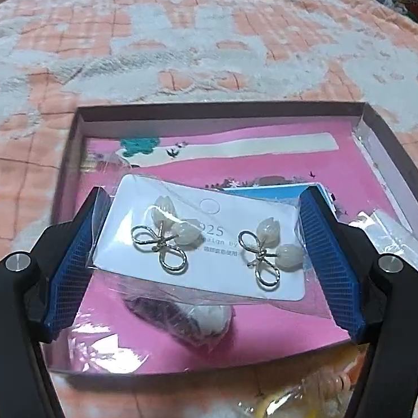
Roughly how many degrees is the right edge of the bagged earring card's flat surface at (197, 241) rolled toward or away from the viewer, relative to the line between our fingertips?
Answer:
away by 8 degrees
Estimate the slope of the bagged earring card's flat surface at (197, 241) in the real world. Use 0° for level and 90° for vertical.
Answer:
7 degrees
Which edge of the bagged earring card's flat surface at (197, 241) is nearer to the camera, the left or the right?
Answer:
left
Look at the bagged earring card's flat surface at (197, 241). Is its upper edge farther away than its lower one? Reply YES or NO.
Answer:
YES
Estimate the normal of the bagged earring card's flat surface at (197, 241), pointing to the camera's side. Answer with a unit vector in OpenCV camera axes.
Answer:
x=0.16, y=-0.49, z=-0.86
